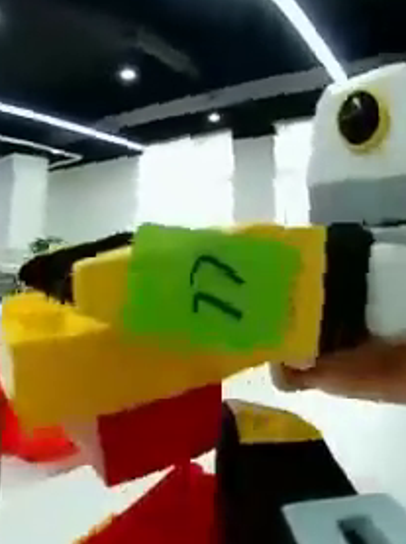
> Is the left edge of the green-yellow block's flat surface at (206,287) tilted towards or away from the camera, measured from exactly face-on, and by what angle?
Towards the camera by 16°
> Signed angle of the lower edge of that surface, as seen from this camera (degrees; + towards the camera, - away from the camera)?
-5
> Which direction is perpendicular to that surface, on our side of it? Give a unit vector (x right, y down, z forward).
[0.27, 0.05, -0.96]
